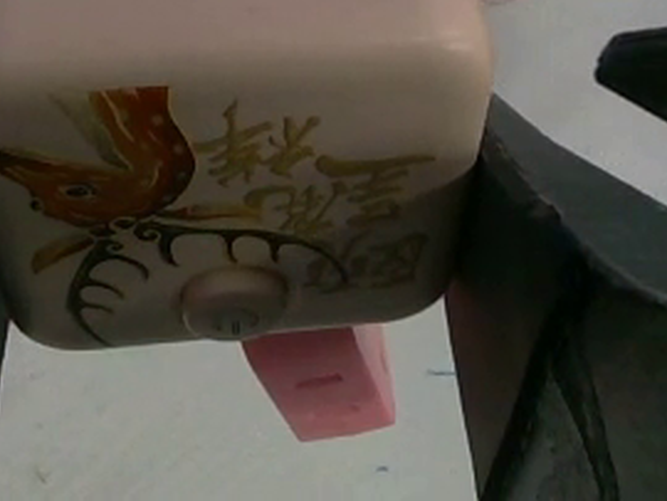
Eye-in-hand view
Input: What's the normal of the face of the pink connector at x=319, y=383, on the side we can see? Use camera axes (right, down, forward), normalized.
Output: x=0.10, y=0.86, z=-0.50
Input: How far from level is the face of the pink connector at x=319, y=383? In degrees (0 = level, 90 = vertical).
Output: 60°
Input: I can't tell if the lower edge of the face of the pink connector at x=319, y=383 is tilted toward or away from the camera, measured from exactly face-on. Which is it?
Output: away from the camera
